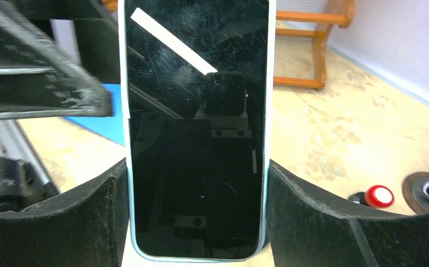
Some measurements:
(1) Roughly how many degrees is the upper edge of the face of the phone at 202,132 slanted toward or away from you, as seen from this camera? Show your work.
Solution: Normal (right, down, forward): (0.00, 0.14, -0.99)
Result: toward me by 8 degrees
